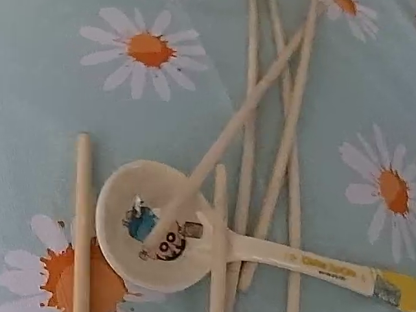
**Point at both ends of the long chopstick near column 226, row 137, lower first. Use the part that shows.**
column 144, row 246 and column 303, row 29

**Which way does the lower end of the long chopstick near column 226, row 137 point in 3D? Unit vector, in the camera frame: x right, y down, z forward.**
[-0.49, 0.65, -0.58]

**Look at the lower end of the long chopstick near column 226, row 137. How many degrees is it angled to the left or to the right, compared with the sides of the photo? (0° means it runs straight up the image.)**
36 deg left

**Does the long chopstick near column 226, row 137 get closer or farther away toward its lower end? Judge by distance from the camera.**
closer

